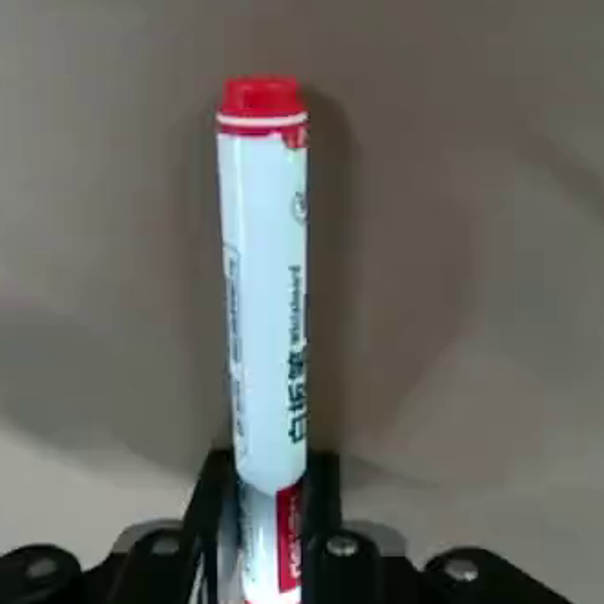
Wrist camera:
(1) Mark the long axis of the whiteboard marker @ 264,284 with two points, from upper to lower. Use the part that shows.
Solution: 261,79 and 268,493
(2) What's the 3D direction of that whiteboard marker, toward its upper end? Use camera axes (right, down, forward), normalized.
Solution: [0.00, -0.91, -0.42]
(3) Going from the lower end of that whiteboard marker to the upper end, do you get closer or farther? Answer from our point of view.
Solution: Closer
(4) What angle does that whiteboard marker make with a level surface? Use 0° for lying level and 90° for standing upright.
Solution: 1 degree
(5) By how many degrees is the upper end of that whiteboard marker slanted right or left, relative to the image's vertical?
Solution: Left by 1 degree
